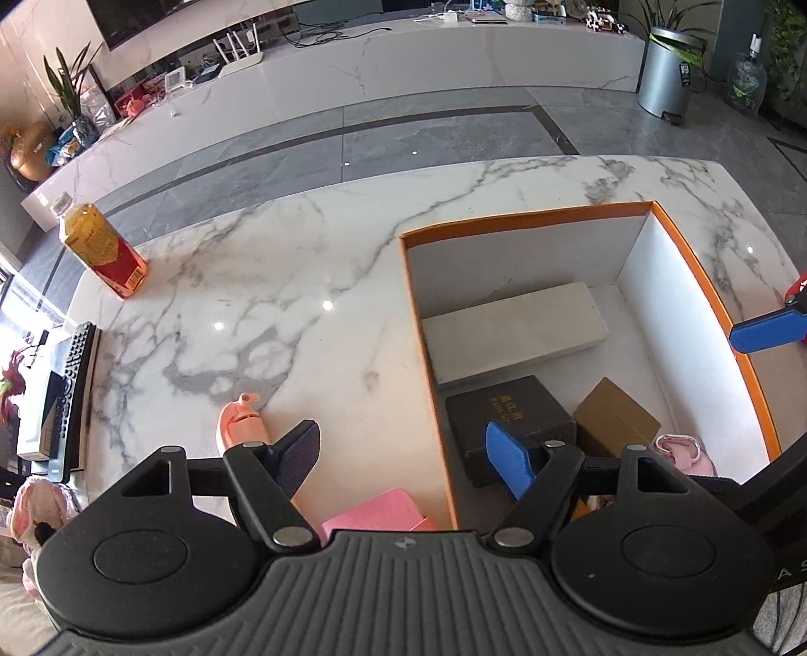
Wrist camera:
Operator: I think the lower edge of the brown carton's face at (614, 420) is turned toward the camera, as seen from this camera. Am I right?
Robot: yes
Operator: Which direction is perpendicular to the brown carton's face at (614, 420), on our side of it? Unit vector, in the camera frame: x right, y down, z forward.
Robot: [-0.10, -0.53, -0.84]
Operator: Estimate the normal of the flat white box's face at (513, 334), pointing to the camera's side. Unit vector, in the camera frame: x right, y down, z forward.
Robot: [-0.12, -0.43, -0.90]
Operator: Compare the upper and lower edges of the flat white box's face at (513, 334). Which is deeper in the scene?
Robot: the upper edge
